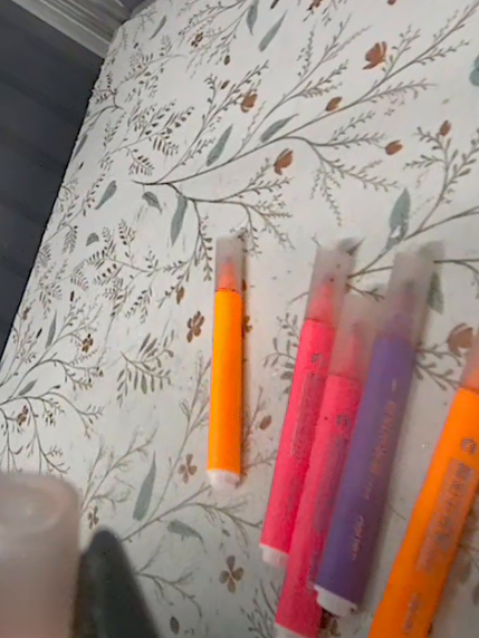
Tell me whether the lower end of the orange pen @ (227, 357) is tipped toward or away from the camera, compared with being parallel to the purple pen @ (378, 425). Toward the camera.
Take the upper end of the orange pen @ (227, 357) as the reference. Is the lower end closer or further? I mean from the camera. Closer.
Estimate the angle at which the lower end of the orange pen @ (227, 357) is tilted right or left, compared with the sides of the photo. Left by 1°.
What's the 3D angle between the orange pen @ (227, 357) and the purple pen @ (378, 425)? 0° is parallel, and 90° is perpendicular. 24°.
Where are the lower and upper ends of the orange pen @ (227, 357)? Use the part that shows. (224, 487) and (230, 235)
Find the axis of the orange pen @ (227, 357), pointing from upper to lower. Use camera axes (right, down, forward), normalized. [-0.04, 0.86, -0.51]
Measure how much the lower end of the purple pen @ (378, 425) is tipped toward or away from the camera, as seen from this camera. Toward the camera by 8°.
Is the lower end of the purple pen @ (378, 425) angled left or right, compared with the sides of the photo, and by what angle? Left by 13°.
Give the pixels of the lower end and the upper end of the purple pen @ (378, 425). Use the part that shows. (335, 615) and (417, 250)
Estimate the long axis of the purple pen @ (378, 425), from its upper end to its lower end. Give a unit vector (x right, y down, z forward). [-0.30, 0.93, -0.19]
